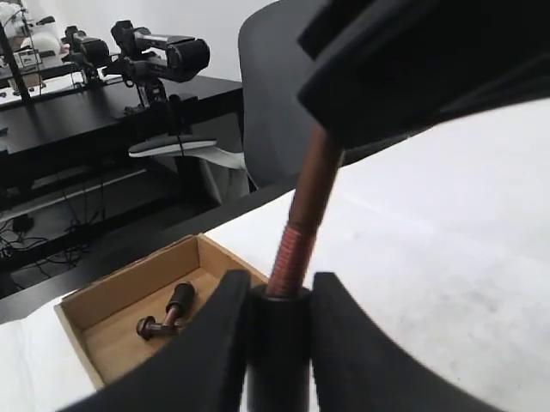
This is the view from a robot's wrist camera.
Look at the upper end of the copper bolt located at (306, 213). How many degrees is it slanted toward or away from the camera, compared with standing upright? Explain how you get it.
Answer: Ends: upper (331, 129); lower (280, 298)
Axis, lower to upper (right, down, forward): (0.24, -0.88, -0.40)
Up: (-0.16, -0.88, -0.46)
Result: 3° away
